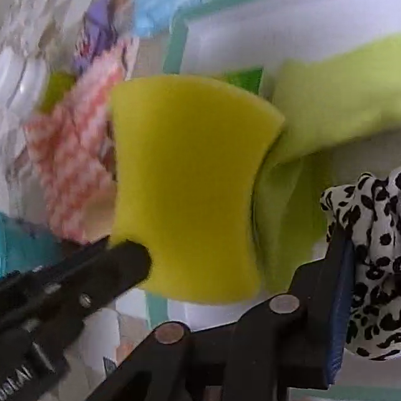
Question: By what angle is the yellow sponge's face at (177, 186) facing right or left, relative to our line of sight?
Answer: left by 16°

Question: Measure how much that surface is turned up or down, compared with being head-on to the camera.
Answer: down by 7°

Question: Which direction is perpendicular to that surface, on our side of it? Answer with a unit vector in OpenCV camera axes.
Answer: (-0.22, 0.15, -0.96)

